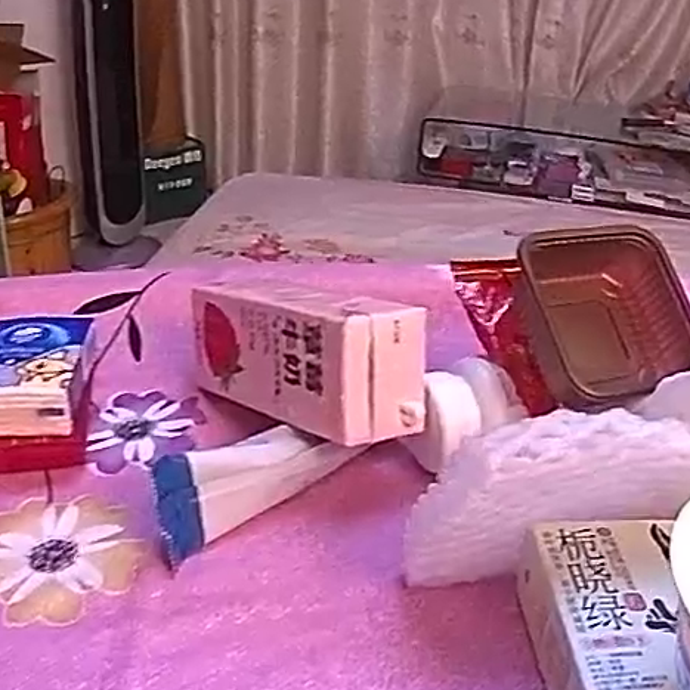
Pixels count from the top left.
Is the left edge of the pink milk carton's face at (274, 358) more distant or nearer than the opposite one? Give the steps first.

Normal (right, down, forward): [-0.79, 0.11, -0.61]
Result: More distant

